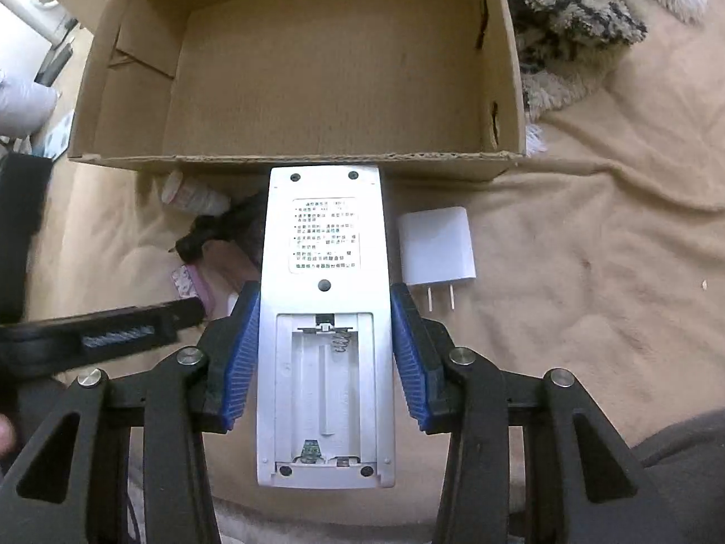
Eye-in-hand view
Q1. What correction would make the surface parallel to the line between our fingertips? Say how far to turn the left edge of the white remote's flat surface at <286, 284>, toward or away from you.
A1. Turn it 4° toward me

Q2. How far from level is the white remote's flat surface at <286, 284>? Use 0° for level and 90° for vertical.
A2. 15°

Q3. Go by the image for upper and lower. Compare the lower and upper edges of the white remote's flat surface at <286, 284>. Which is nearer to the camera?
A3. Lower

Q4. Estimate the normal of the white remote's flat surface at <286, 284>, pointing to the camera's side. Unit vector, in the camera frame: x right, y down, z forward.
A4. x=0.02, y=-0.31, z=-0.95

